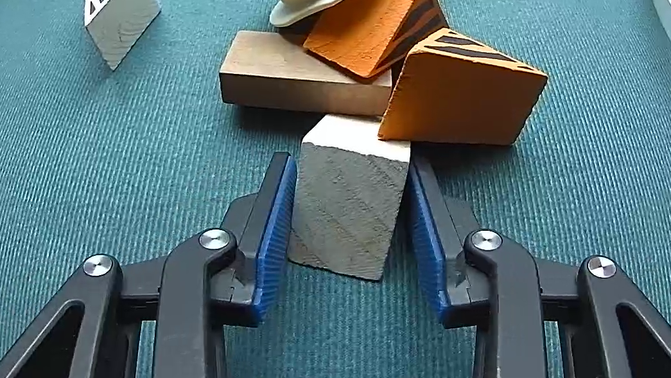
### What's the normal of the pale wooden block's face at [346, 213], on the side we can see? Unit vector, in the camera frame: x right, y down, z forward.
x=-0.20, y=0.33, z=-0.92

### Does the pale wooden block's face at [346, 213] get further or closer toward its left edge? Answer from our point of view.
Further

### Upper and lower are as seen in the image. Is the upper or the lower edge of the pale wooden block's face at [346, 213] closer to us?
Upper

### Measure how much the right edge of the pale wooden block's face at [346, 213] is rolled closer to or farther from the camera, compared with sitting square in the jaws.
11° closer

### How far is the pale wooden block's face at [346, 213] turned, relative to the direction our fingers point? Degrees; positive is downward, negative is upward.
-14

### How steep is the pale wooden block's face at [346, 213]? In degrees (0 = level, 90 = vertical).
41°

